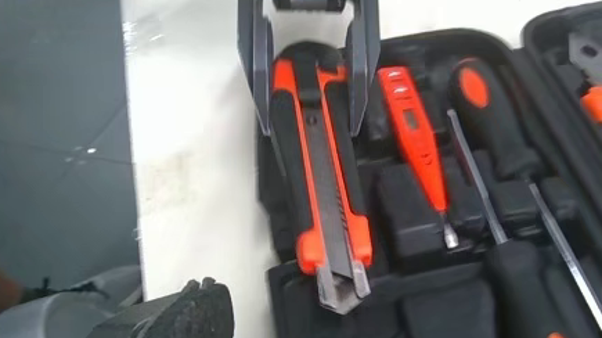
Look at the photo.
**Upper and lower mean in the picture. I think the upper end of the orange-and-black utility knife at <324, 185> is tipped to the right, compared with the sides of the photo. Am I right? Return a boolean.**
false

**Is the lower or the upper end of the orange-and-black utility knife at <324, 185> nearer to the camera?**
lower

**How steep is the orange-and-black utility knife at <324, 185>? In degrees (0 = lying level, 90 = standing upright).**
8 deg

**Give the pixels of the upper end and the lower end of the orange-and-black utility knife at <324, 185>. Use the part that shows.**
<298, 50> and <348, 313>

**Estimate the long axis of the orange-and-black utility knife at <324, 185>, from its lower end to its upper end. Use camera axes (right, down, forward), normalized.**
[-0.12, -0.76, 0.64]

